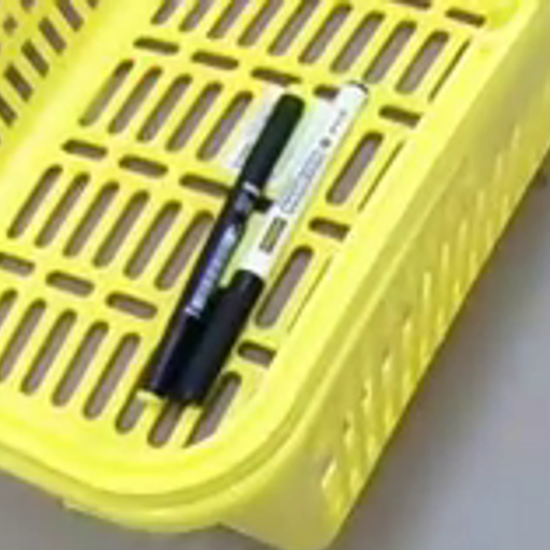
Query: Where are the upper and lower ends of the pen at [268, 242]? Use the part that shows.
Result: [357, 84] and [185, 403]
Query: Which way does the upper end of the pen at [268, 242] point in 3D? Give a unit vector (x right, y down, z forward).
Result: (0.41, -0.81, 0.42)
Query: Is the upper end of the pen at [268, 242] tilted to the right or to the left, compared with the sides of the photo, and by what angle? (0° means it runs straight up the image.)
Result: Right by 28°.
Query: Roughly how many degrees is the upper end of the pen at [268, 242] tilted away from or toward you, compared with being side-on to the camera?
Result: Away by 26°.
